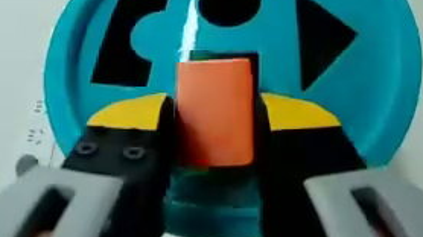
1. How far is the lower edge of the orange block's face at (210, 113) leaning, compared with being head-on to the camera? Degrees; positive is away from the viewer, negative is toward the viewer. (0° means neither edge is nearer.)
-5
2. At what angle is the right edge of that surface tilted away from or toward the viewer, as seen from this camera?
Toward the viewer by 5 deg
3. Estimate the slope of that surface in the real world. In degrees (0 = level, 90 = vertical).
14 deg
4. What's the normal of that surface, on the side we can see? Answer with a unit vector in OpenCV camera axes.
x=-0.08, y=-0.07, z=-0.99
